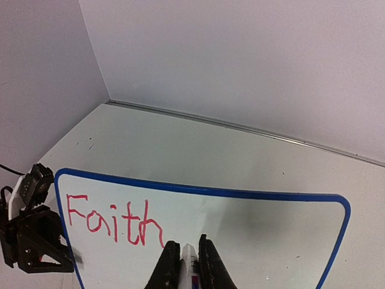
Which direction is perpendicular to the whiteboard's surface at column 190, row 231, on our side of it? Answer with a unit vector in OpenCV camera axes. [-0.20, 0.18, -0.96]
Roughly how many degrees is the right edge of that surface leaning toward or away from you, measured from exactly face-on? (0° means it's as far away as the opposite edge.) 15° toward
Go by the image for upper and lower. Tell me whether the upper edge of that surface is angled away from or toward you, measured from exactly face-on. toward
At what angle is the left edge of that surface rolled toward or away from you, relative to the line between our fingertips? 13° away
